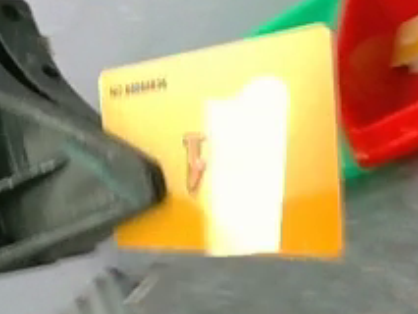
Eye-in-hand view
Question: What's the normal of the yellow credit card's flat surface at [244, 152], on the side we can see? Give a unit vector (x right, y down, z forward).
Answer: (-0.65, 0.03, -0.76)

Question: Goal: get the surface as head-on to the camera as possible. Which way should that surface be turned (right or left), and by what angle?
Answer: turn it right by 38 degrees

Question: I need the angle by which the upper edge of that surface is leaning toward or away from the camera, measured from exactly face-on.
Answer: toward by 2 degrees

